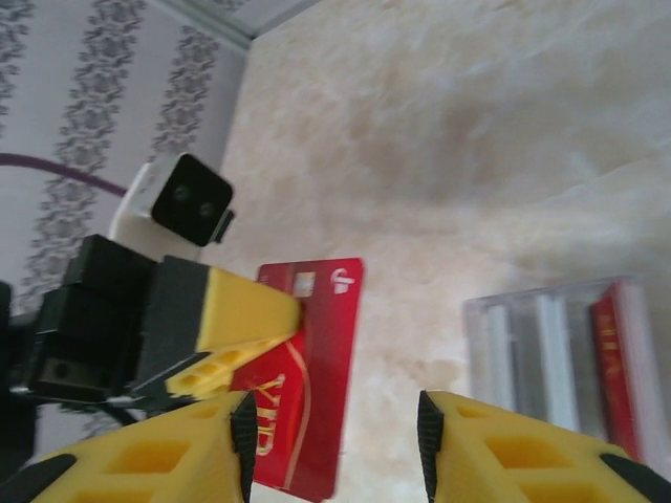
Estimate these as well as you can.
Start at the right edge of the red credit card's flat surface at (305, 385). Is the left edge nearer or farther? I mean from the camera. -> Farther
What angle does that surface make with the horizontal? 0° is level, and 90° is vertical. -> 20°
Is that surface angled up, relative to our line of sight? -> Yes
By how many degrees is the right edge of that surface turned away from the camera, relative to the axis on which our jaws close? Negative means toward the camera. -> -30
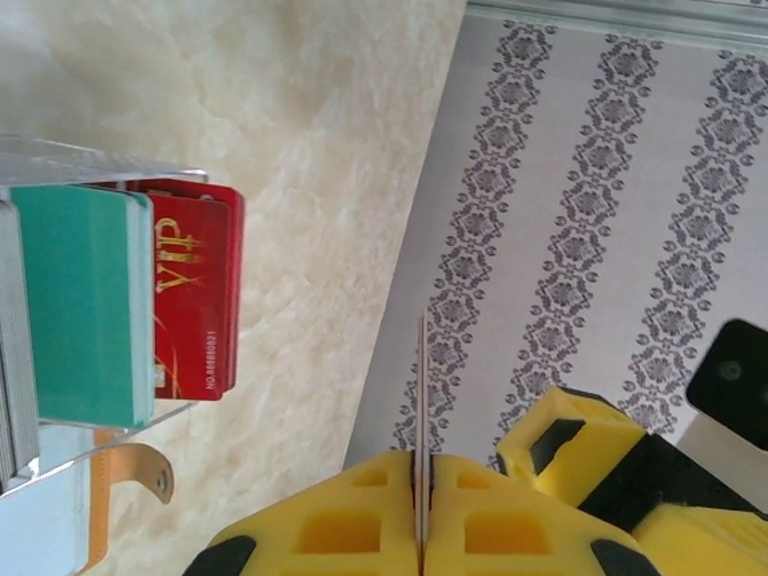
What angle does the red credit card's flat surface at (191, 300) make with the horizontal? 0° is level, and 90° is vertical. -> 58°
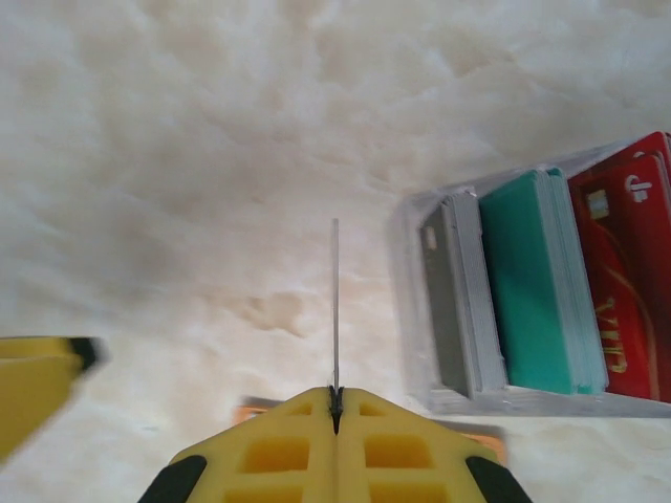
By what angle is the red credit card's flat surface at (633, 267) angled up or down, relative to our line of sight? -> 5° down
